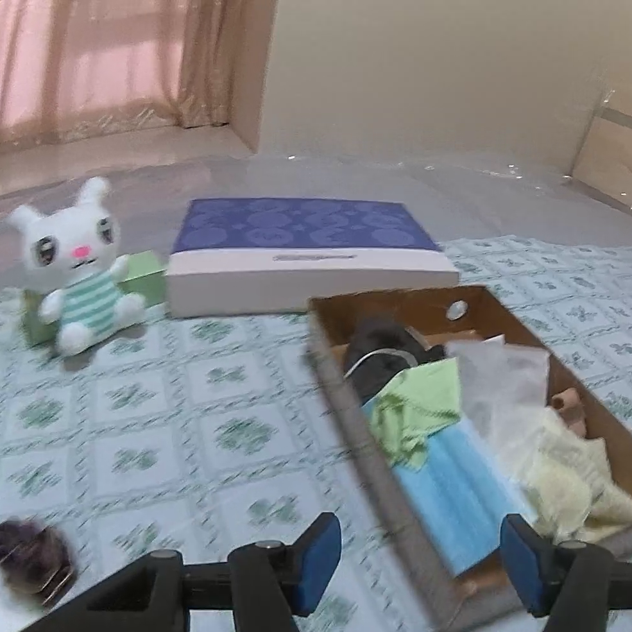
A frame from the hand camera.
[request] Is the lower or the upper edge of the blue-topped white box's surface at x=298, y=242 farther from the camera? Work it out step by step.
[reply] Normal (right, down, forward): x=0.06, y=-0.85, z=-0.52
Result: upper
